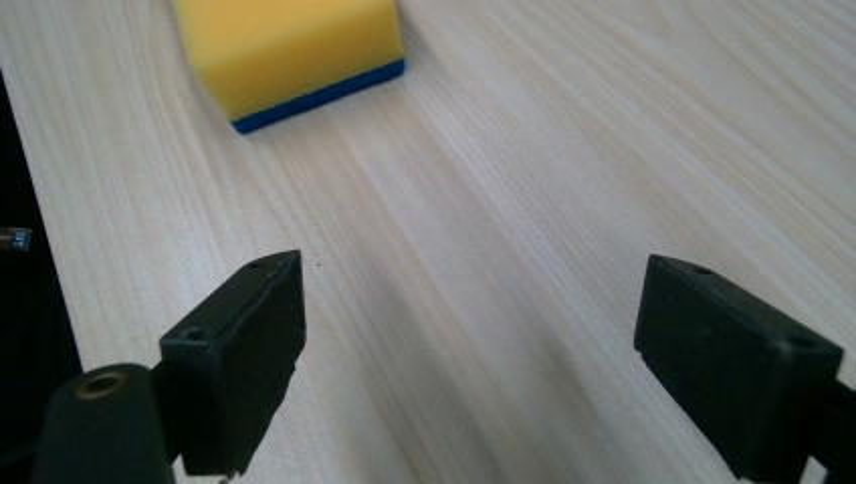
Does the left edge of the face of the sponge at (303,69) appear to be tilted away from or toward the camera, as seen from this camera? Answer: Toward
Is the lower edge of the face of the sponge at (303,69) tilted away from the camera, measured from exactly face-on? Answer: Yes
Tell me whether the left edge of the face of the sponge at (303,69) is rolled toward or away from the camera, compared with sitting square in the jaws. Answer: Toward
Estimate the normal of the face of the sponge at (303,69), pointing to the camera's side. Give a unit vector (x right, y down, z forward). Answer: (0.39, 0.83, -0.39)
